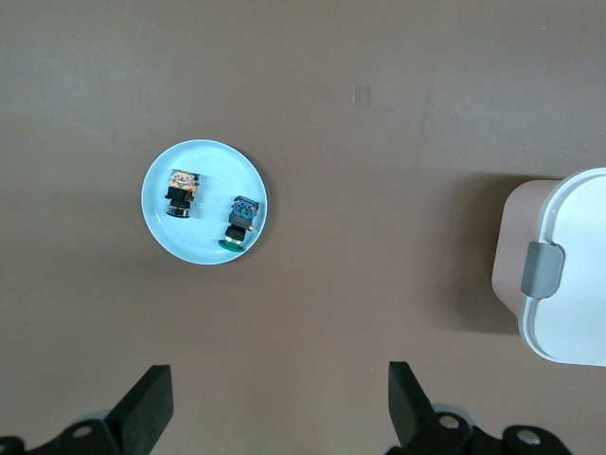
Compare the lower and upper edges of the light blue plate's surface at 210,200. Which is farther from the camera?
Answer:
lower
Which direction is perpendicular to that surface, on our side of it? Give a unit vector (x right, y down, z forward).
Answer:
[-0.01, 0.21, -0.98]
